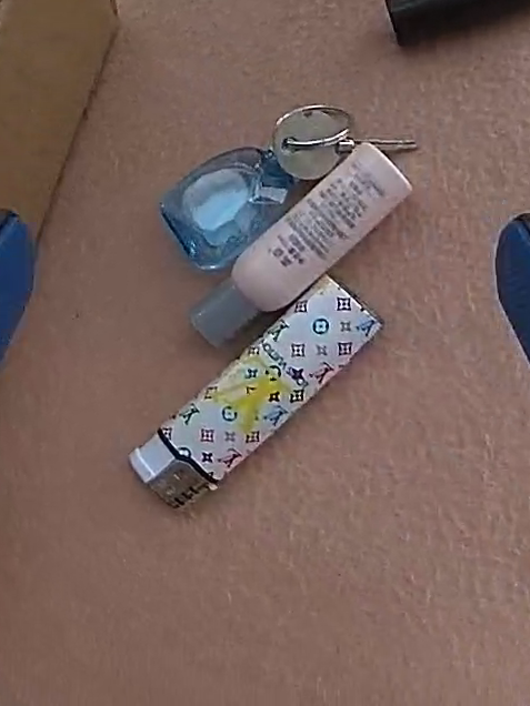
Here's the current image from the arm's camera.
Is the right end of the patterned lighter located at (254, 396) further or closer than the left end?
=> closer
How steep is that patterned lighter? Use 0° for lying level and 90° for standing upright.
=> 1 degree
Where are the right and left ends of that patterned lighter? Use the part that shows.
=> (354, 297) and (150, 490)
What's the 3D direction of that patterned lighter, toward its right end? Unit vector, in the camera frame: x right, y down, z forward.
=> [0.69, -0.71, -0.15]
